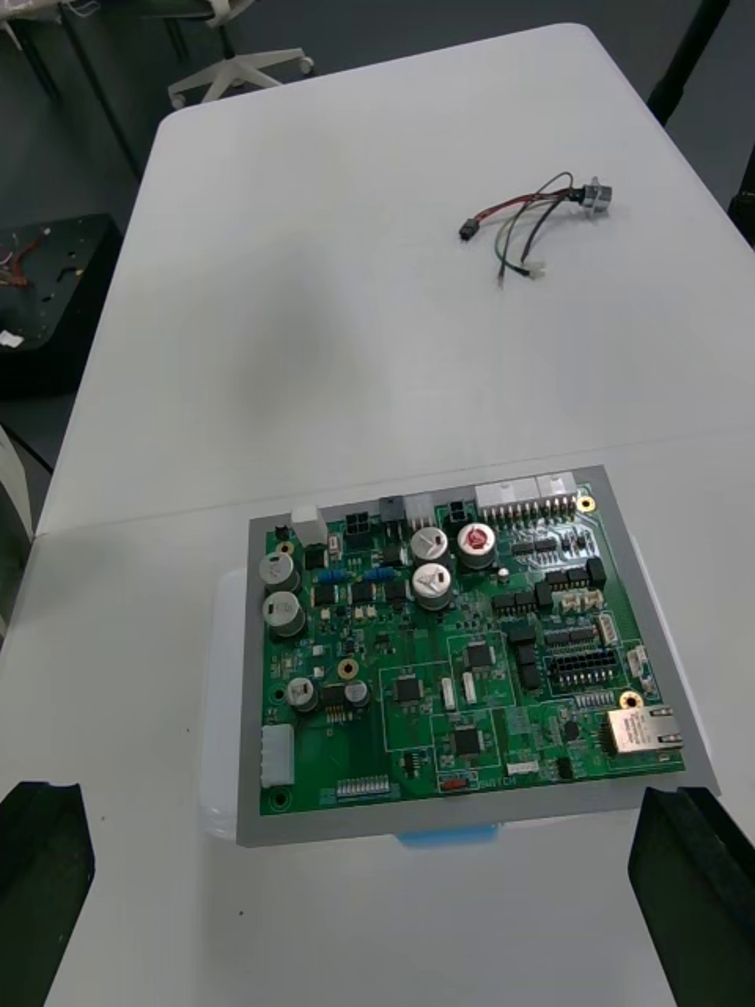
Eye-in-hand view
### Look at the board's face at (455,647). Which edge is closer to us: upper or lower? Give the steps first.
Normal (right, down, forward): [-0.16, -0.54, -0.83]
Result: The lower edge.

